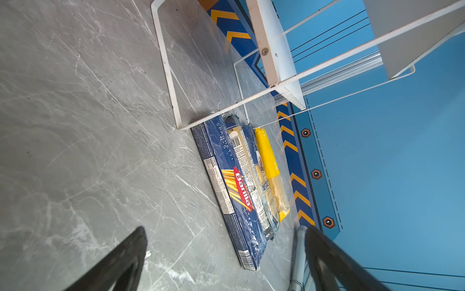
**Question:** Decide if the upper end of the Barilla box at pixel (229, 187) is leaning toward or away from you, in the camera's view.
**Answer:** toward me

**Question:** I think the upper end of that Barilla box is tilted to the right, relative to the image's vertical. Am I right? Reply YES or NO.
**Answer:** NO

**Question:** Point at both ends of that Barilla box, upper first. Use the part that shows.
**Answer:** (206, 120) and (257, 269)

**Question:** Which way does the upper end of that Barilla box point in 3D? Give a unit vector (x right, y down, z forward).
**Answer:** (-0.33, -0.94, -0.10)

